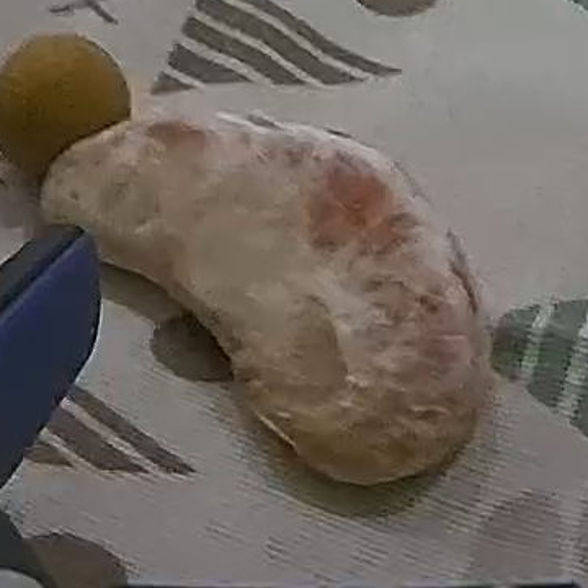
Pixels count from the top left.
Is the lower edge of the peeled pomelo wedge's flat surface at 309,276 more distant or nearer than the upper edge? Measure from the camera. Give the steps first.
Normal (right, down, forward): [-0.28, -0.45, -0.85]
Result: Nearer
